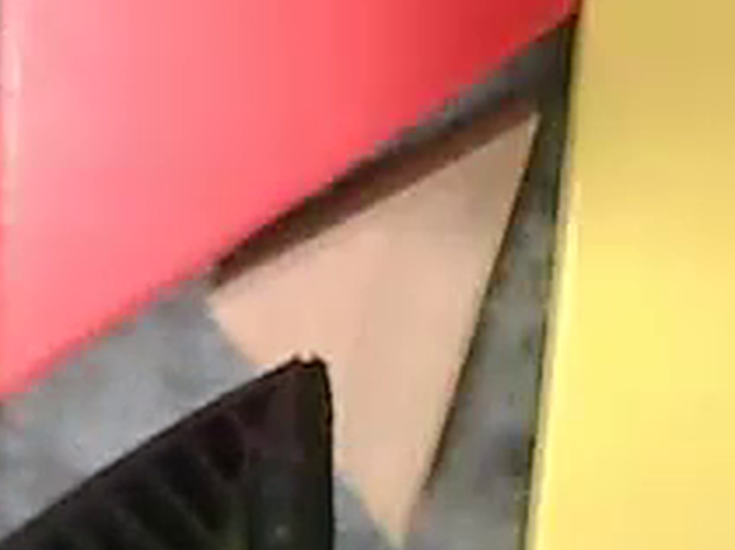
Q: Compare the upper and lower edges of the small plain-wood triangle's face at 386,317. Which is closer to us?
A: upper
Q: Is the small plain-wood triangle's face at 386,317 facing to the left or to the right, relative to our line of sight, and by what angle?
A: 6 deg left
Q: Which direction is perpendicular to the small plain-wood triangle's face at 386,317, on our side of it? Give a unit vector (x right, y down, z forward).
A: x=-0.10, y=0.45, z=-0.89
